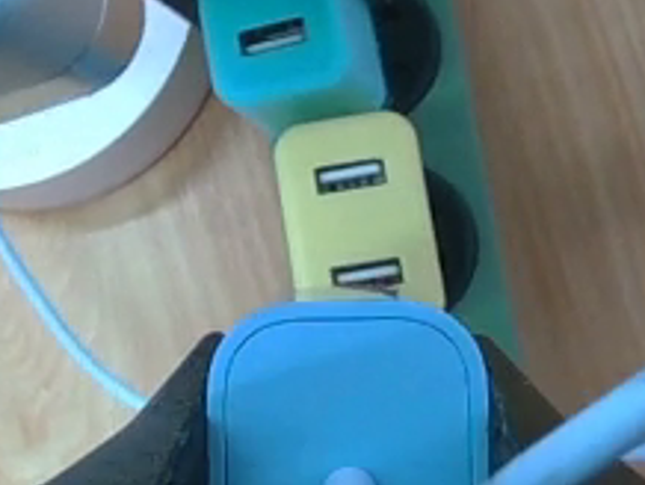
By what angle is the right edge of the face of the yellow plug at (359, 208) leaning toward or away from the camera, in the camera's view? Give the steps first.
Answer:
Normal (right, down, forward): (-0.13, -0.10, -0.99)
Result: Toward by 6°
